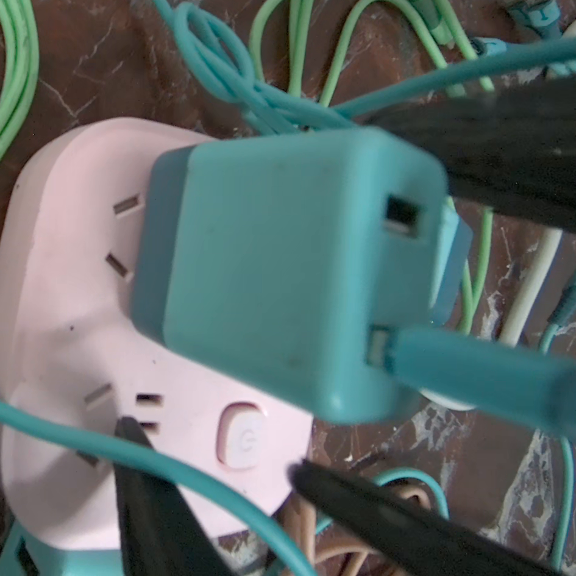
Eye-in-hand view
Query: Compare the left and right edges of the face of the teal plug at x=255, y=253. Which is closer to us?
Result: Right.
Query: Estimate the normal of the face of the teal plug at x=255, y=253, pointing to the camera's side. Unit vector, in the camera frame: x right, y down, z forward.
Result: [-0.51, -0.06, -0.86]
